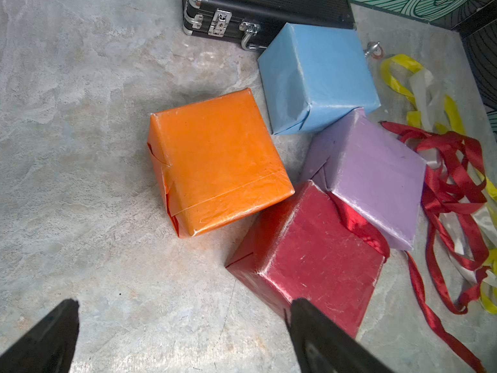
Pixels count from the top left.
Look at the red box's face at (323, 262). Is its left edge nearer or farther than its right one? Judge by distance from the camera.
nearer
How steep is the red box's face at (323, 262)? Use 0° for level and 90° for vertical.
1°
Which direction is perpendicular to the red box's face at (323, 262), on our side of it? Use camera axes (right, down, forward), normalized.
[0.47, -0.24, -0.85]
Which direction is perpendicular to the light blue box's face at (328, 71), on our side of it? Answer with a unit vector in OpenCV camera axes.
[0.46, -0.20, -0.87]
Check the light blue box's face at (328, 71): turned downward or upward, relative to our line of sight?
up
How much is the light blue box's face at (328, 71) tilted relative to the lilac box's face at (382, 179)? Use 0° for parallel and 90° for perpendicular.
1°
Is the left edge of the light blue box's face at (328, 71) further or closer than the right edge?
closer
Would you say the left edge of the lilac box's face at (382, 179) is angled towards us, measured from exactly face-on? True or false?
true
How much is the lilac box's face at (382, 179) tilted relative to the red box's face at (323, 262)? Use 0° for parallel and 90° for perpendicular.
1°
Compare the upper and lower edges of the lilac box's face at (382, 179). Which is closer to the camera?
lower
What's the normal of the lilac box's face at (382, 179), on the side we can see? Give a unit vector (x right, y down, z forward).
[0.46, -0.23, -0.86]
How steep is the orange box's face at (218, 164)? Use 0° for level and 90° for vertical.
1°
